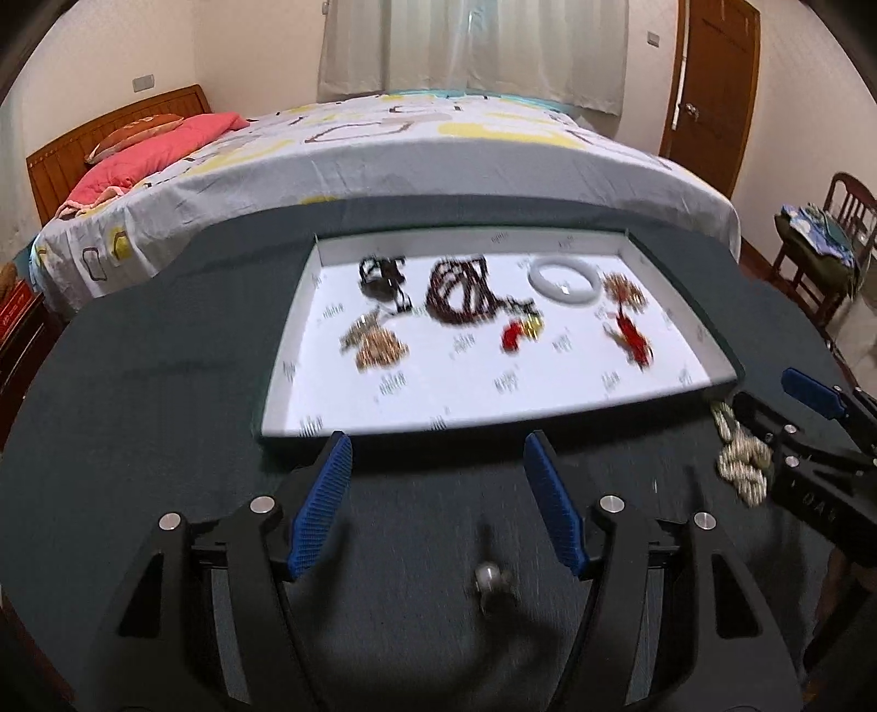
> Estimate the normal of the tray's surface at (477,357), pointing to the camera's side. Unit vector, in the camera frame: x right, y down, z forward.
x=0.01, y=-0.67, z=-0.75
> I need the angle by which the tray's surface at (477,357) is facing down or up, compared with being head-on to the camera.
Up by 42°
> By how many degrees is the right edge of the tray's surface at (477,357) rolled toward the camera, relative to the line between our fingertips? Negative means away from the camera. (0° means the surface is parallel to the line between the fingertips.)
0
